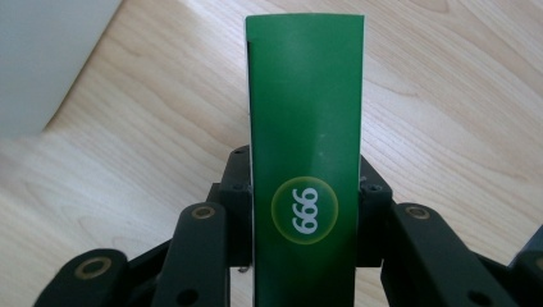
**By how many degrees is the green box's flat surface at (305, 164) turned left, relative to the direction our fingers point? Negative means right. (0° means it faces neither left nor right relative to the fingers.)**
1

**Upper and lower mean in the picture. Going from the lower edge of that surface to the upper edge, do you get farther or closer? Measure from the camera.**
closer

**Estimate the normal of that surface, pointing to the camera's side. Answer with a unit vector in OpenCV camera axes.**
(-0.01, 0.17, -0.99)

